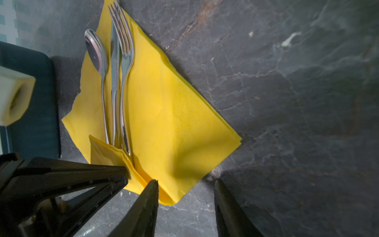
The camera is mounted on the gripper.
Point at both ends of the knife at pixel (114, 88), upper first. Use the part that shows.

(115, 24) and (114, 145)

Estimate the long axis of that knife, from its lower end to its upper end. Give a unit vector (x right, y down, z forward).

x=0.08, y=-0.98, z=-0.16

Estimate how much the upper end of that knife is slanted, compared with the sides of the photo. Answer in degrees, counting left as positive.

-1

